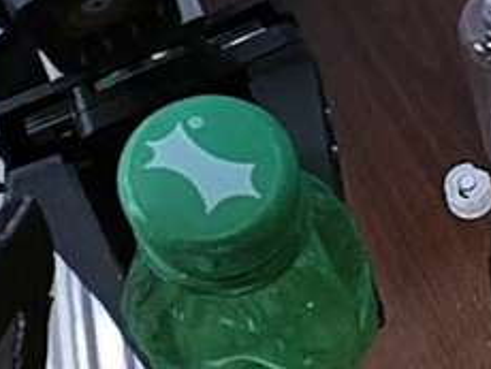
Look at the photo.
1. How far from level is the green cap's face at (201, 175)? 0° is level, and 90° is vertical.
17°.
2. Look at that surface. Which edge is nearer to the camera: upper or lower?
The lower edge.
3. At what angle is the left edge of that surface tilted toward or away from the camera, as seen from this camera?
14° away from the camera.
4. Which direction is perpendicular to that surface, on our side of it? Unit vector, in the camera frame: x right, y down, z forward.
(-0.18, -0.28, -0.94)
